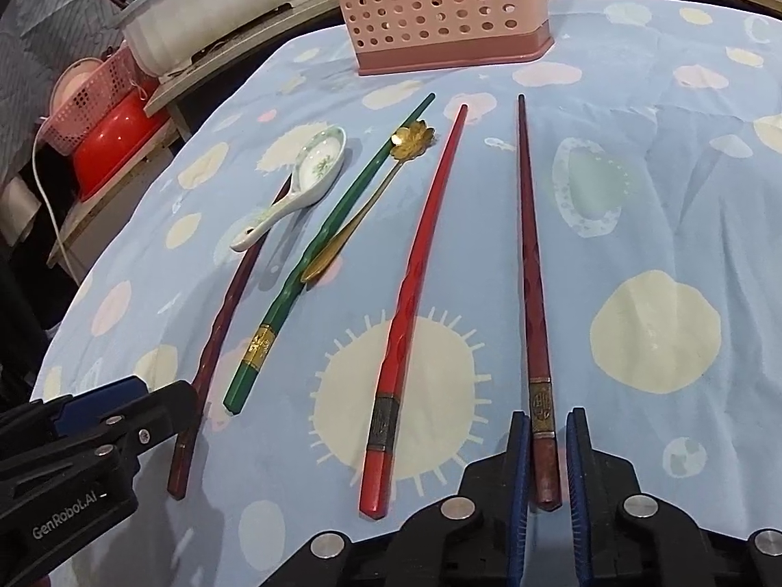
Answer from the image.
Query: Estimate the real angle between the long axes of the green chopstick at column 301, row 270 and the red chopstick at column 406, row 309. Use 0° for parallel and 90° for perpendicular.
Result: 11 deg
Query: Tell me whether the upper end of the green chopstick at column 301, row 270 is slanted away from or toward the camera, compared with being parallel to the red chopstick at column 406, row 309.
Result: Toward the camera
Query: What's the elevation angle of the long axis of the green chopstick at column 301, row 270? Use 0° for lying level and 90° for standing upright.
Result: 1 deg
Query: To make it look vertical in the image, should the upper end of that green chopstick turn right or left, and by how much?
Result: Turn it left by 31 deg
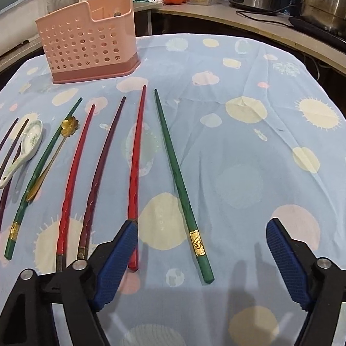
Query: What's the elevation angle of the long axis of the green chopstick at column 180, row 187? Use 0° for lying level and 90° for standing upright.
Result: 1 deg
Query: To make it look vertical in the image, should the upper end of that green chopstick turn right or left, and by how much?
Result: Turn it right by 16 deg
